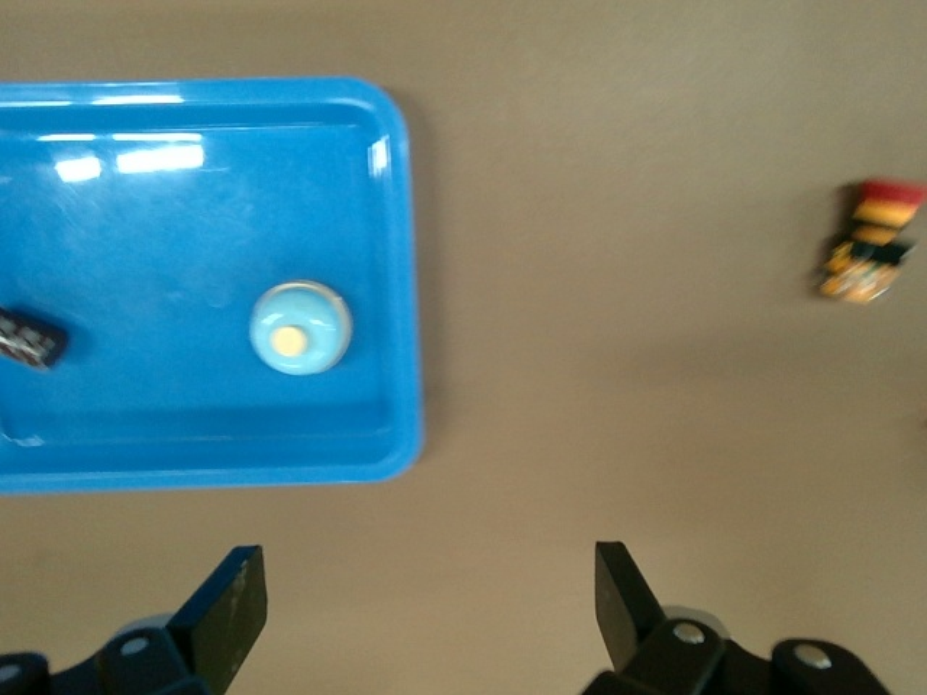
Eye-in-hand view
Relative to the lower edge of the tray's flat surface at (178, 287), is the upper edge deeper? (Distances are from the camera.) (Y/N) N
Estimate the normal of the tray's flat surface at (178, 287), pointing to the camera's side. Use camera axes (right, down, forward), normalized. (0.03, 0.28, -0.96)
